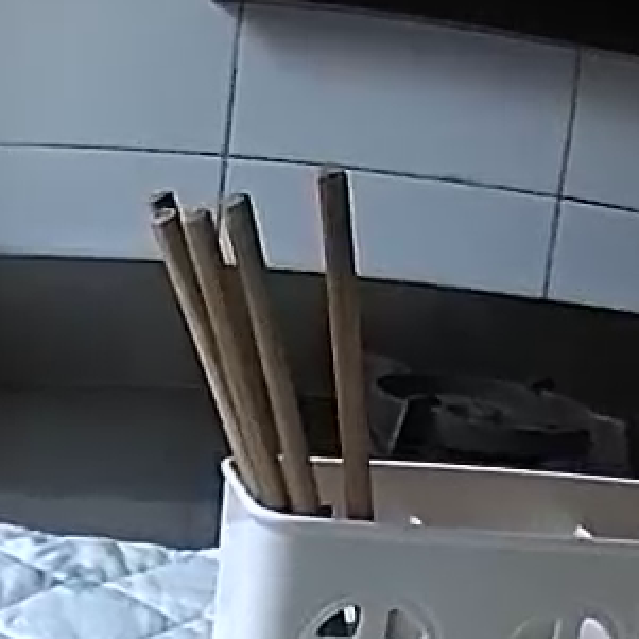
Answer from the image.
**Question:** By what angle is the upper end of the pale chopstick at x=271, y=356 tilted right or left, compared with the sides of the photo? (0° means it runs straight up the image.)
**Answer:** left by 13 deg

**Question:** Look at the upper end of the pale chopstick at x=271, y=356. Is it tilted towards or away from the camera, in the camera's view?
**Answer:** towards

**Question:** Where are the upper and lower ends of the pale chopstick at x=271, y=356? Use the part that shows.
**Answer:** x=234, y=196 and x=306, y=517

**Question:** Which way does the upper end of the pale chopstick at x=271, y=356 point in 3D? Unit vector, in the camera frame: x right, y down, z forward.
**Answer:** (-0.17, -0.89, -0.43)

